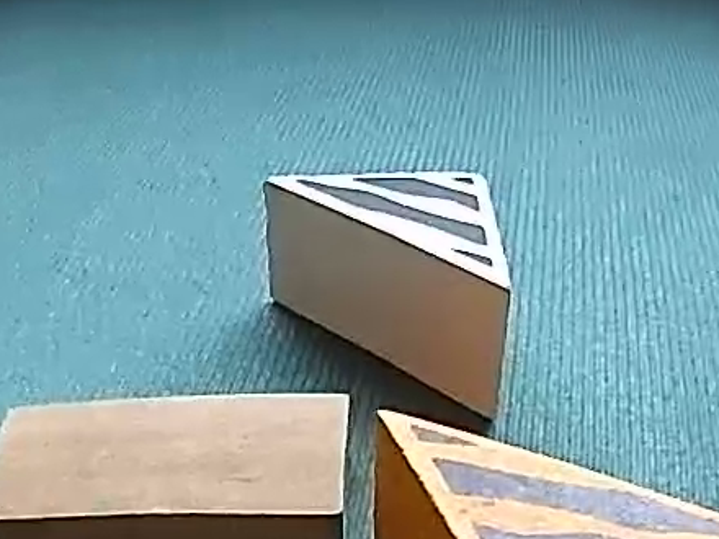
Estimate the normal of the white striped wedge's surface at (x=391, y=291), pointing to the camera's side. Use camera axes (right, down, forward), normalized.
(-0.69, 0.38, -0.61)
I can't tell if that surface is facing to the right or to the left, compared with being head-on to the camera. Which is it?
Left
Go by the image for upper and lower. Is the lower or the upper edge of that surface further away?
Lower
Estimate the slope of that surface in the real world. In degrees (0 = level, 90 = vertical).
89°
